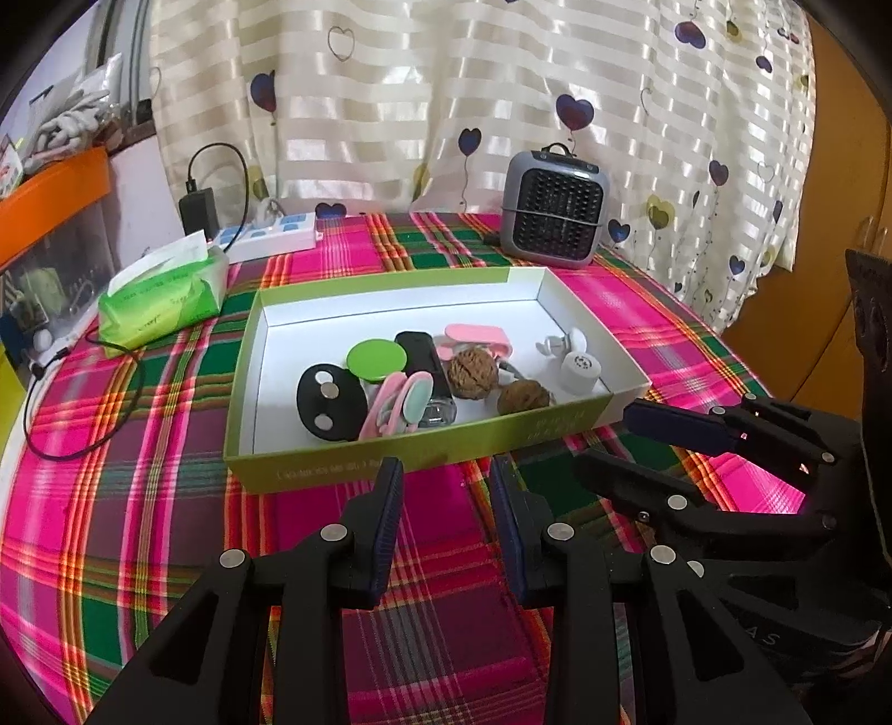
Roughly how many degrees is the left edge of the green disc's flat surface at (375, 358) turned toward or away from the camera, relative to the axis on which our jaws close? toward by 5 degrees
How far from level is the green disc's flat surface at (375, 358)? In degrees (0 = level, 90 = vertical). 3 degrees
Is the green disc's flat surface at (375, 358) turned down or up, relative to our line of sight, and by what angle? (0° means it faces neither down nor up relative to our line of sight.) up by 46 degrees
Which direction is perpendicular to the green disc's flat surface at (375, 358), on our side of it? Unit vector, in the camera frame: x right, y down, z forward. (0.09, -0.71, -0.70)
